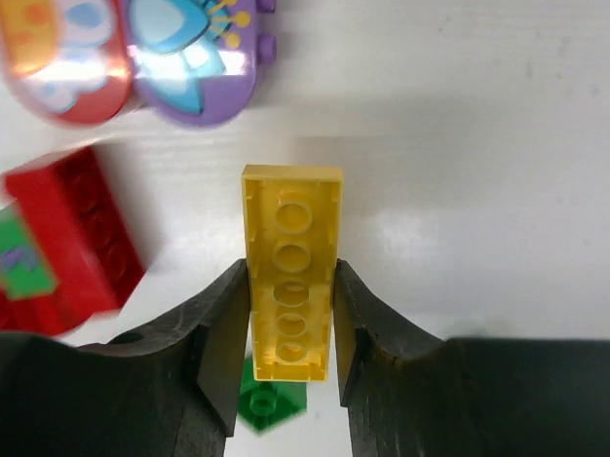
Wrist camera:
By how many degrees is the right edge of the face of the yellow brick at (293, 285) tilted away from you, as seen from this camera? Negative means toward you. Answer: -4
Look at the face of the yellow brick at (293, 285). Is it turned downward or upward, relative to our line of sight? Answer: Down.
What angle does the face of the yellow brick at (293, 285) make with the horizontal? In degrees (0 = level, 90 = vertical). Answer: 5 deg.
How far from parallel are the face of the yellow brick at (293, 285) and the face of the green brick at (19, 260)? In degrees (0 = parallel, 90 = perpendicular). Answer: 5 deg.
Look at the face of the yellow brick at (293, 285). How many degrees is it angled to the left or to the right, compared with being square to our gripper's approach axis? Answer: Left by 1 deg.
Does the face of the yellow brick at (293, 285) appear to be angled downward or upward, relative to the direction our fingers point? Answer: Up.
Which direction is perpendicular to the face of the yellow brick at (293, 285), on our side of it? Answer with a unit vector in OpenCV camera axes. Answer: x=-0.03, y=0.50, z=-0.87
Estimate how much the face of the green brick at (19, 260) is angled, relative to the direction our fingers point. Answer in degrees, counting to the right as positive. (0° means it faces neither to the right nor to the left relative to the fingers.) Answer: 1
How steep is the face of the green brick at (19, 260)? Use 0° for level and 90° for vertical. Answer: 1 deg.
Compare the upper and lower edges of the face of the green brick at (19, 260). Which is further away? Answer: Lower.
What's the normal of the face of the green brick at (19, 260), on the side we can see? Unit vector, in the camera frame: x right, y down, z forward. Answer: x=0.00, y=0.43, z=-0.90
